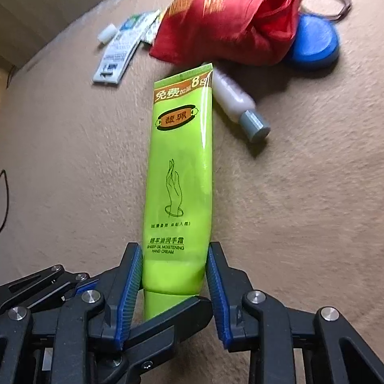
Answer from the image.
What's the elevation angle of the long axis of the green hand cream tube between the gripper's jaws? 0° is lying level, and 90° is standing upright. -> 3°.
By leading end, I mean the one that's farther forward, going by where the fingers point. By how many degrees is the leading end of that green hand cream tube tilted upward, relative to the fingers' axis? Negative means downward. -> 60
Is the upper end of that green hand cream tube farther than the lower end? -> Yes.
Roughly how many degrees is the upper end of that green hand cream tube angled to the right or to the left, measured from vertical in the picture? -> Right by 3°.
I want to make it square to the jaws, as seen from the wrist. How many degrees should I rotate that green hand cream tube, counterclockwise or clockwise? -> Turn it CCW by 3°.
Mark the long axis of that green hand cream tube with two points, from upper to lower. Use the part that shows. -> x=183, y=61 and x=171, y=321
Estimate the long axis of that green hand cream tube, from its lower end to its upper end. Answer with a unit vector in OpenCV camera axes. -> x=0.03, y=-0.97, z=0.24
